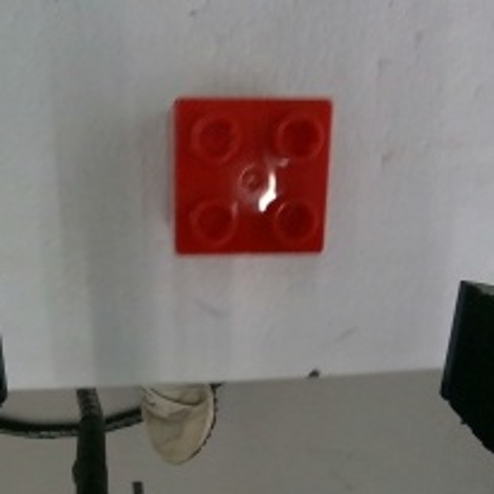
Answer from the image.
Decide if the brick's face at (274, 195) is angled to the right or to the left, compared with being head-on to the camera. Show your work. Normal (right, down, forward): x=0.09, y=0.18, z=-0.98
Result: to the right
